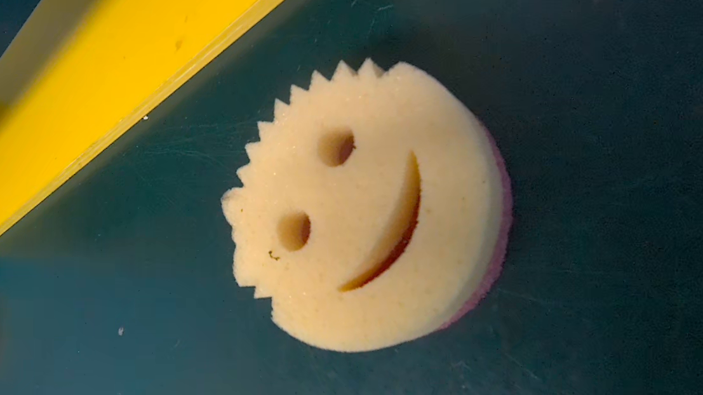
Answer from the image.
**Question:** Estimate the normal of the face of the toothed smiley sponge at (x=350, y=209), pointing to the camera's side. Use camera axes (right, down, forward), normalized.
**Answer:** x=-0.43, y=-0.16, z=-0.89

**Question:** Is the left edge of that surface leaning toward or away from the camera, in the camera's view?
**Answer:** Away from the camera

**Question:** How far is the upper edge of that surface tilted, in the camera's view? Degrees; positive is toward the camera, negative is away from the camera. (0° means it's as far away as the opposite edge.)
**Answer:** -9

